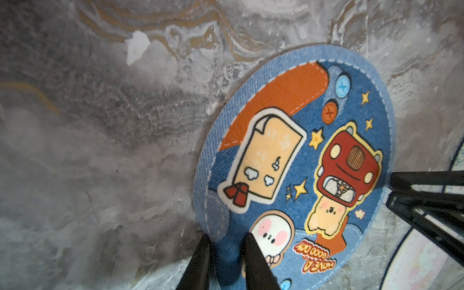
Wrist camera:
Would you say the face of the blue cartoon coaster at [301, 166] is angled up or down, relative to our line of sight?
Down
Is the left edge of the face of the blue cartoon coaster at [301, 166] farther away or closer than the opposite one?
Closer
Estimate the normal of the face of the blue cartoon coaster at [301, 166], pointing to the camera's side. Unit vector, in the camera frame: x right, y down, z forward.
(0.36, 0.23, -0.90)
